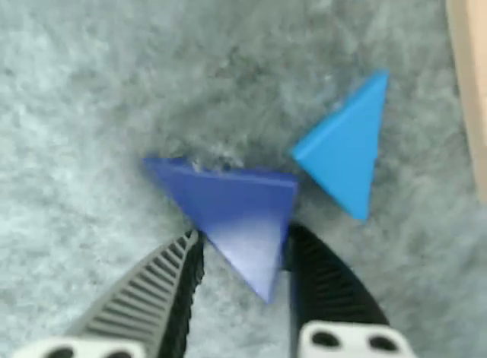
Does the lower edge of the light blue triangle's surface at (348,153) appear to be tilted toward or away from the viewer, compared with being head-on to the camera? away
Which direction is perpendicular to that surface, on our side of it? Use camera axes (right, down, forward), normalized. (0.06, 0.35, -0.93)
